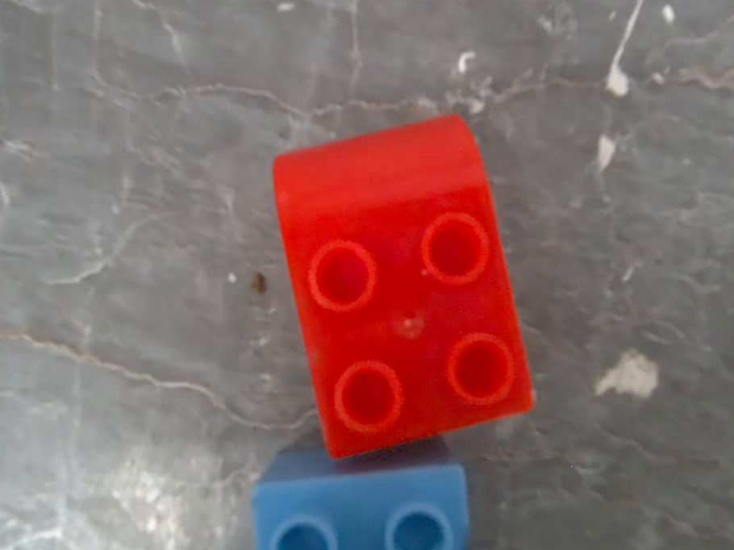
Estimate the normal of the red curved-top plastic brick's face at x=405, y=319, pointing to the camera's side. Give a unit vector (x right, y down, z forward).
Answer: (-0.02, -0.03, -1.00)
